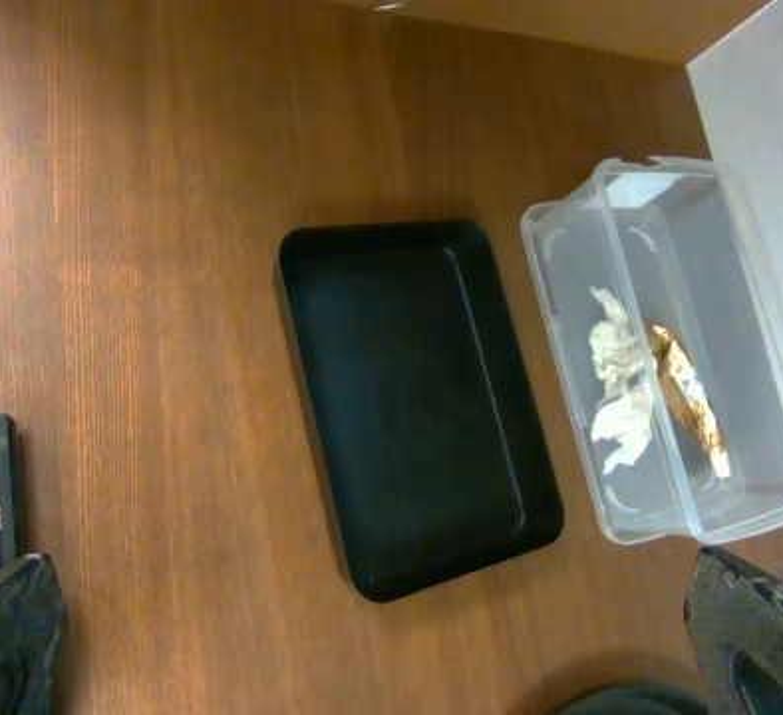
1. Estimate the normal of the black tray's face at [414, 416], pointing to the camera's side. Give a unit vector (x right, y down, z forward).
(0.42, -0.23, -0.88)
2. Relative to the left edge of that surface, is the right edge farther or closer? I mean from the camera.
farther
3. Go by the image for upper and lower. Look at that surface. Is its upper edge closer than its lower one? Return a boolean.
false
